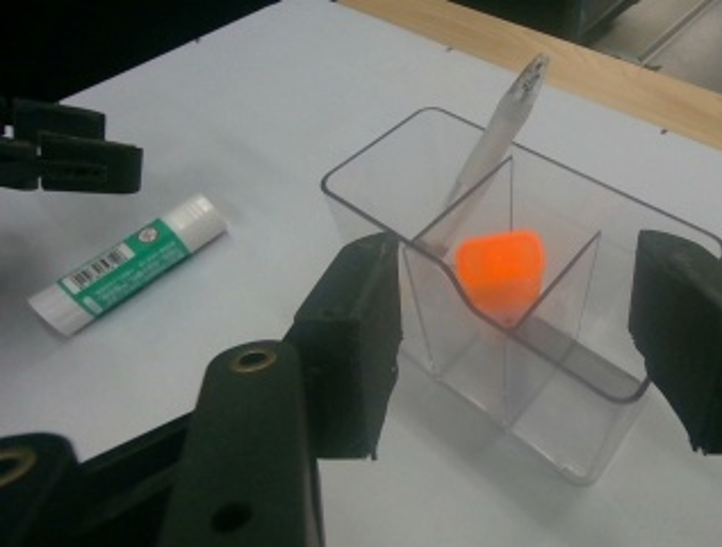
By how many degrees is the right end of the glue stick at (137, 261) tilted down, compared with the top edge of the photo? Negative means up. -32
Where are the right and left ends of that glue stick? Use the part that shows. (215, 211) and (44, 319)
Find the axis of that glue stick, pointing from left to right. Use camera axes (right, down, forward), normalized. (0.73, -0.61, 0.30)
